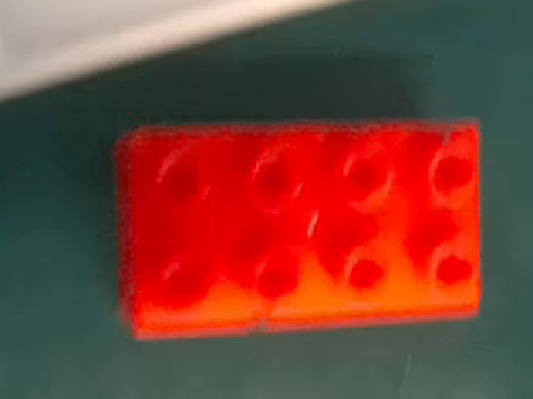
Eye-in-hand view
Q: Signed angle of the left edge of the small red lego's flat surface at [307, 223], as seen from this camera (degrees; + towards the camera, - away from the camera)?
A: 17
